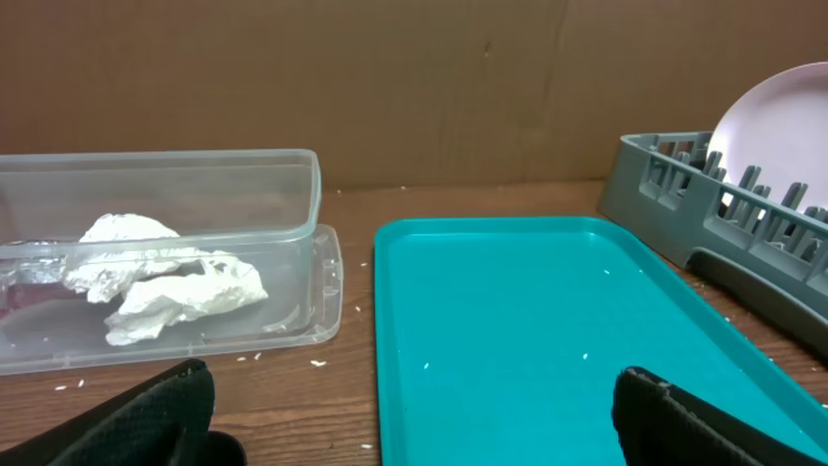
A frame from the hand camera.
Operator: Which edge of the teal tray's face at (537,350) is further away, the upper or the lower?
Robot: the upper edge
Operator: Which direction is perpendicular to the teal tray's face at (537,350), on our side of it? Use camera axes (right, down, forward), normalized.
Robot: (0.05, -0.87, -0.49)
